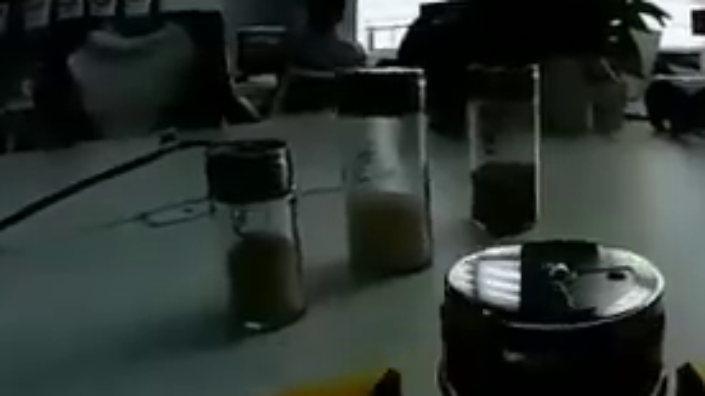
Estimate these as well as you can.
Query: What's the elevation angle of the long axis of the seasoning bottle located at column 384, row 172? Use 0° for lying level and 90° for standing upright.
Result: 88 deg
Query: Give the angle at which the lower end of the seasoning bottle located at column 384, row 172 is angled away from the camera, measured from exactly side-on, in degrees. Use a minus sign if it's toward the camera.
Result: 13
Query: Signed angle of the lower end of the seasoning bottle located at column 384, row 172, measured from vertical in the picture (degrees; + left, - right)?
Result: -1
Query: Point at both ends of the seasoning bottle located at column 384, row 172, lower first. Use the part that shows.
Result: column 389, row 274 and column 384, row 70
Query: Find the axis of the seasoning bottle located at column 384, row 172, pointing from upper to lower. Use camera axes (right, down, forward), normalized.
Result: (0.04, 0.96, 0.27)
